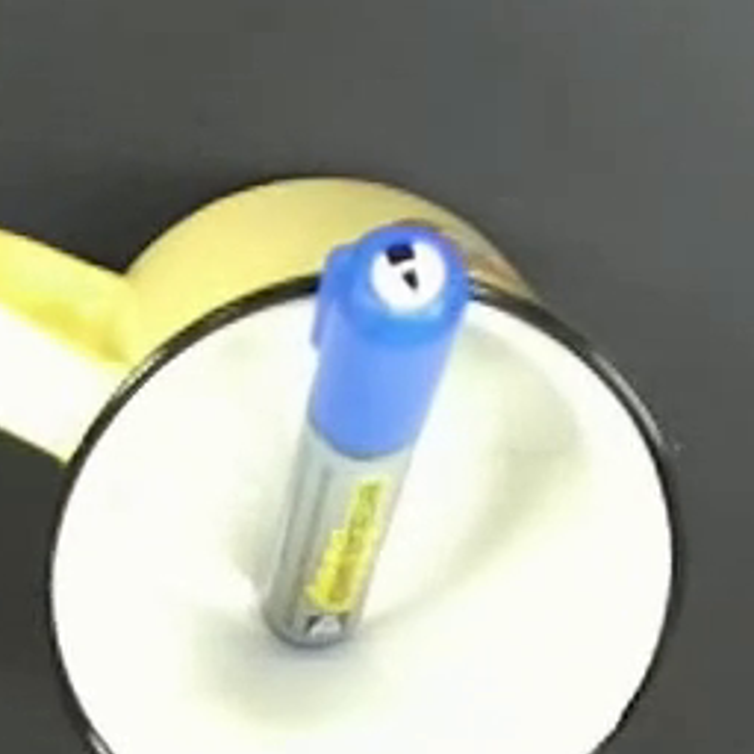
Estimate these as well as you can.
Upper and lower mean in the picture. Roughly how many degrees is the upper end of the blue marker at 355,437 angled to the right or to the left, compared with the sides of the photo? 14 deg right.
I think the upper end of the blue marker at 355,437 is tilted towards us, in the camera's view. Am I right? Yes.
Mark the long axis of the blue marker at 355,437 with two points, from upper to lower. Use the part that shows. 409,222 and 302,645
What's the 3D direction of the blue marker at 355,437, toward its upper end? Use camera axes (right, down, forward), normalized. x=0.15, y=-0.60, z=-0.79
